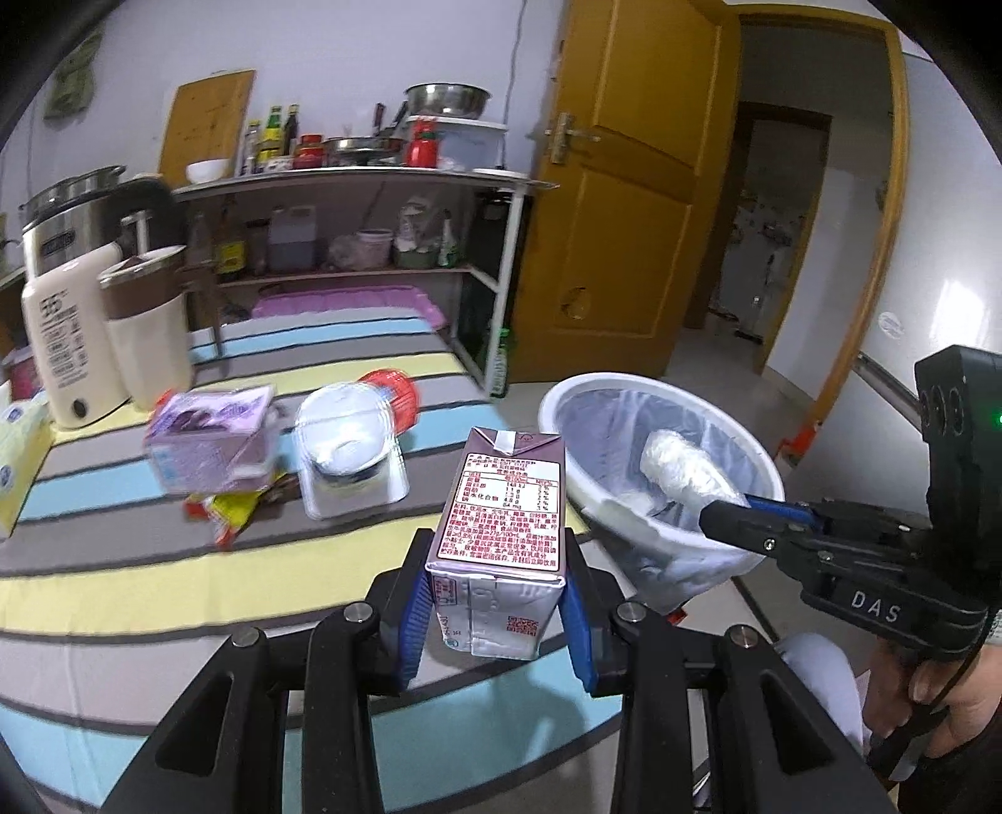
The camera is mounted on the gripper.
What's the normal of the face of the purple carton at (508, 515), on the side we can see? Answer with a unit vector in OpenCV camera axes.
[0.06, -0.84, -0.54]
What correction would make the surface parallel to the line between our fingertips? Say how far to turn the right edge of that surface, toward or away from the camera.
turn it toward the camera by 2°
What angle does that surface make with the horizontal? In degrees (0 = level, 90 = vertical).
5°
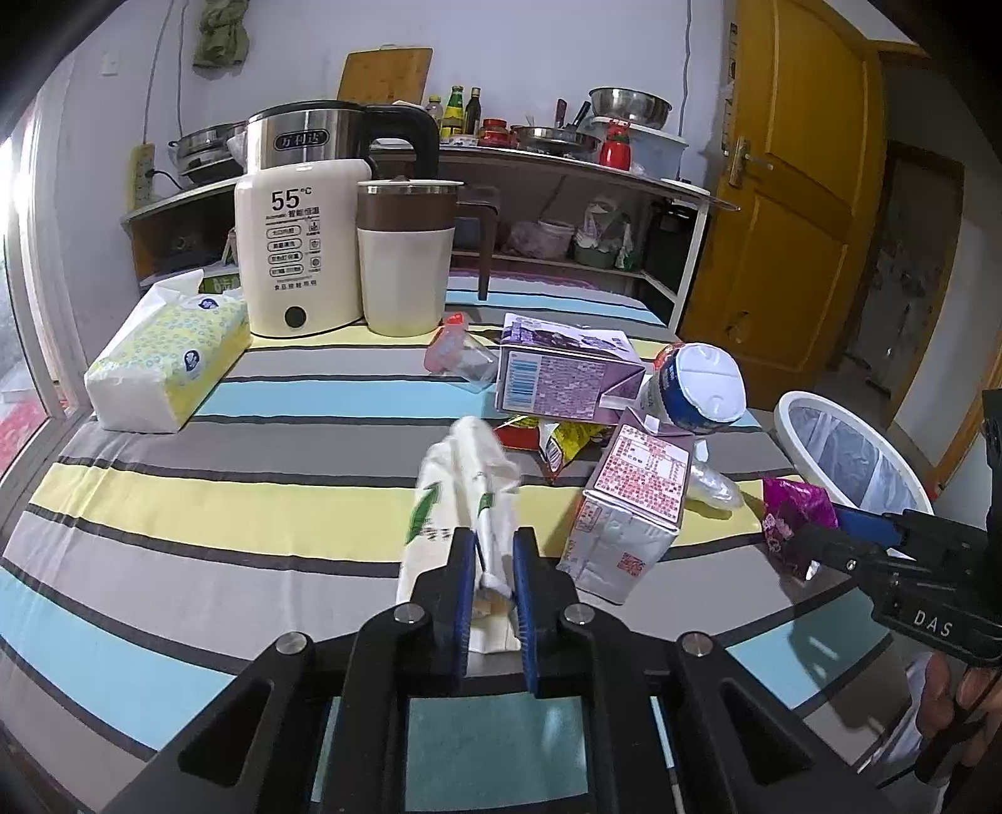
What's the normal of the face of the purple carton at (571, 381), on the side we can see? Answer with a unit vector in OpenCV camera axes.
[-0.02, 0.48, -0.88]
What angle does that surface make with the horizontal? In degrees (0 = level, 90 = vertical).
84°
